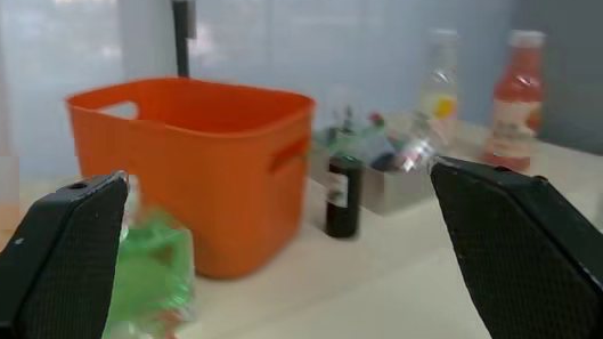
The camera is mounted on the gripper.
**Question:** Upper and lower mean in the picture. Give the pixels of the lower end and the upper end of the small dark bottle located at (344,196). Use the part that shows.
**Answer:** (340,238) and (347,155)

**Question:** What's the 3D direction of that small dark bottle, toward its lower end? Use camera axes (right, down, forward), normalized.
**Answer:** x=-0.05, y=0.93, z=0.35

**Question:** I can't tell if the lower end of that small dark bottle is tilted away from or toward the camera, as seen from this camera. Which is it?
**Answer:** Away.

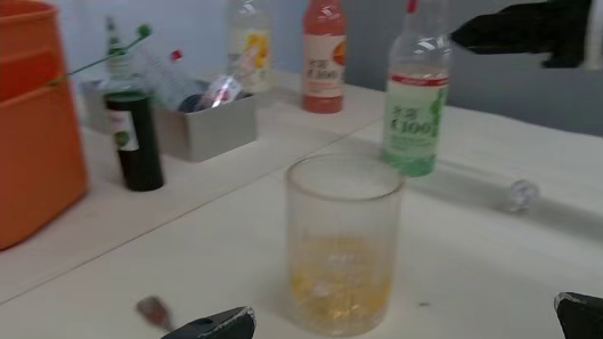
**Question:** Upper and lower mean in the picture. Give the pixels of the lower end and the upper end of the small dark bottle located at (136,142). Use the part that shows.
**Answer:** (146,191) and (125,91)

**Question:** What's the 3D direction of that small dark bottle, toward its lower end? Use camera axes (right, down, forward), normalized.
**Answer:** x=-0.02, y=0.92, z=0.39

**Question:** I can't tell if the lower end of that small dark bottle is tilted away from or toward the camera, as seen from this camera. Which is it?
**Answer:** Away.

